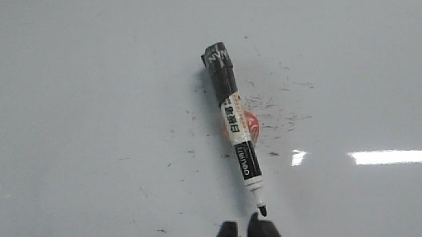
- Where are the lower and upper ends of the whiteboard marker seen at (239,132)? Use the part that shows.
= (263,216) and (213,44)
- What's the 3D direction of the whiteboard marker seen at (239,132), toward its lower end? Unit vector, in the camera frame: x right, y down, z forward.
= (0.27, 0.95, -0.17)
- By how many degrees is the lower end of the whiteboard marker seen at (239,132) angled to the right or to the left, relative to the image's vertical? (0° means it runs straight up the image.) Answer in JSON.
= {"direction": "right", "degrees": 16}
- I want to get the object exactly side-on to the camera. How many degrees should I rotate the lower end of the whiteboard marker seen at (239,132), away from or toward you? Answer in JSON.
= {"turn": "away", "degrees": 7}
